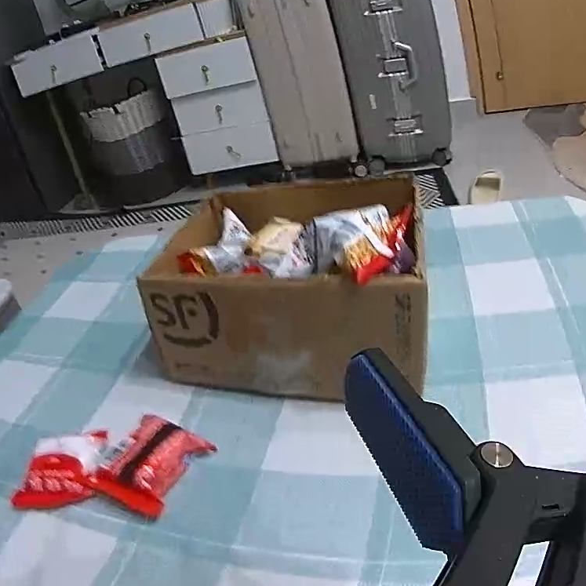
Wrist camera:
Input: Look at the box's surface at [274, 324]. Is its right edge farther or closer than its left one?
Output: closer
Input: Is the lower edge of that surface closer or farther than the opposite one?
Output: farther
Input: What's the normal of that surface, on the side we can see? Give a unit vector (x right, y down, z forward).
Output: (-0.25, 0.57, -0.78)
